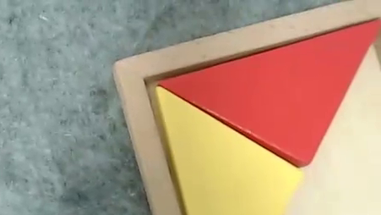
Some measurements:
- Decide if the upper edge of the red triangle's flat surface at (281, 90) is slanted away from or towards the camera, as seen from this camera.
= away from the camera
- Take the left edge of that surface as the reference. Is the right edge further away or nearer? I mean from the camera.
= further away
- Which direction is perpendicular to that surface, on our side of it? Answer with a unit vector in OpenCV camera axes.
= (0.18, -0.26, -0.95)
